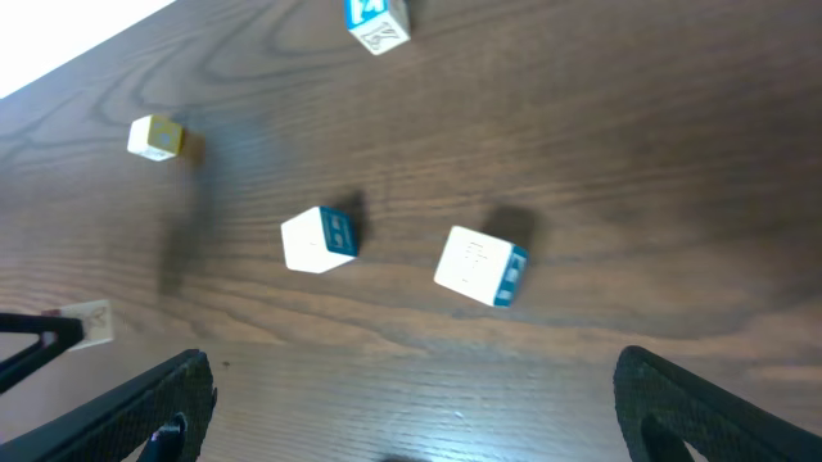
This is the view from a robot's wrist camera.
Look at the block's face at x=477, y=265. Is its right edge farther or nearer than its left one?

nearer

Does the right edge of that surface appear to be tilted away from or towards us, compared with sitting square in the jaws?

towards

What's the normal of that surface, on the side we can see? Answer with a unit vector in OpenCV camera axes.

(-0.49, -0.18, -0.85)

